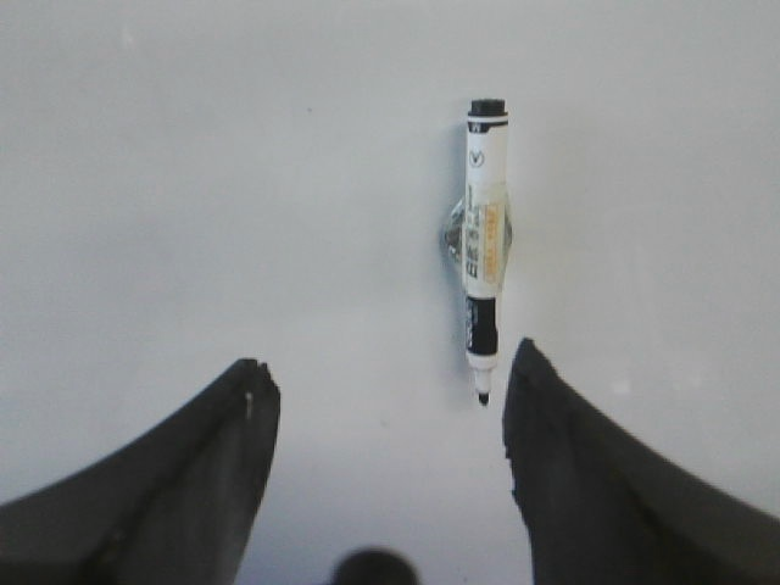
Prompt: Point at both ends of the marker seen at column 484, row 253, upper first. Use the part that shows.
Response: column 489, row 99 and column 480, row 405

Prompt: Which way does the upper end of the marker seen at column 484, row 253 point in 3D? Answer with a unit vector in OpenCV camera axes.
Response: [-0.03, -0.92, -0.40]

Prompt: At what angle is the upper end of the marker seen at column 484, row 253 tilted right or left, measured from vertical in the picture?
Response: 2° right

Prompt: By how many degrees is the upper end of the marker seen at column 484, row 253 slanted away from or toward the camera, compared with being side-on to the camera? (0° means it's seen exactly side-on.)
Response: 21° toward

